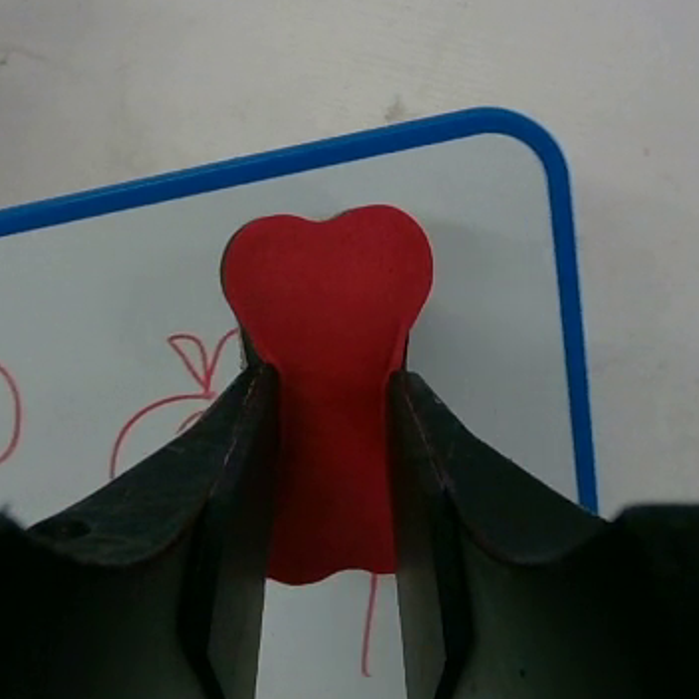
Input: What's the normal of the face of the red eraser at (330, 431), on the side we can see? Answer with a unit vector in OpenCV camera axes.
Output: [0.05, 0.15, -0.99]
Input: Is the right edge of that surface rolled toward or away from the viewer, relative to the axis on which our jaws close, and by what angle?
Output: 1° away from the viewer.
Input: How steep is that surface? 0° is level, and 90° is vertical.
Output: 20°.
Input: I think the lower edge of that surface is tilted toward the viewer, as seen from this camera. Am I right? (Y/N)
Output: N
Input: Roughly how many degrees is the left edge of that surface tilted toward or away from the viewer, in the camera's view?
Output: 2° toward the viewer.
